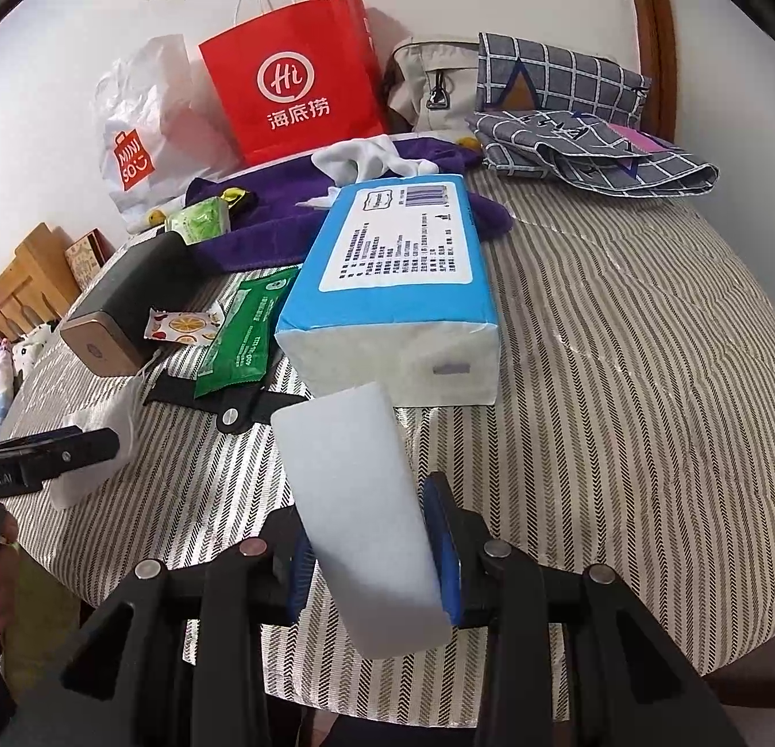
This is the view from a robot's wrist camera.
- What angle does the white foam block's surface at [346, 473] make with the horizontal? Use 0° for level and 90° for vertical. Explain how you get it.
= Normal (right, down, forward): (-0.02, -0.25, -0.97)
Up: (-0.16, -0.61, -0.77)
Result: 25°
